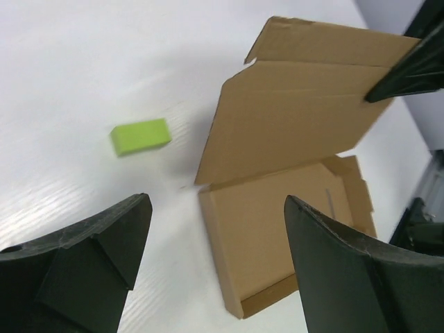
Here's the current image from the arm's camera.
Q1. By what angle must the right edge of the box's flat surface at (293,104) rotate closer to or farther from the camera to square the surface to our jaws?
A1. turn it 28 degrees closer to the camera

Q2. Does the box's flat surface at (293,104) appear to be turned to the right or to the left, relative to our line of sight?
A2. to the right

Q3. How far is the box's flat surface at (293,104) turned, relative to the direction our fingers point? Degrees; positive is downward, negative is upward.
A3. 3

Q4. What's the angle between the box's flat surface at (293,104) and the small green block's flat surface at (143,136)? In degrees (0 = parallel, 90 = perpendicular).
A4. 56 degrees

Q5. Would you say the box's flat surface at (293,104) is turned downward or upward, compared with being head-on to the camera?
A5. downward

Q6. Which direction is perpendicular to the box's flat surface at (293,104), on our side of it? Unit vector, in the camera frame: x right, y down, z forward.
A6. x=0.45, y=0.72, z=-0.53

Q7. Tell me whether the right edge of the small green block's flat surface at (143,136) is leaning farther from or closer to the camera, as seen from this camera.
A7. farther from the camera

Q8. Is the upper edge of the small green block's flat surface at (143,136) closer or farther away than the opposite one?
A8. farther away

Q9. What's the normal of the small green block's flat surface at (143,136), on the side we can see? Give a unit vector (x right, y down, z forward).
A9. x=0.52, y=-0.18, z=-0.84

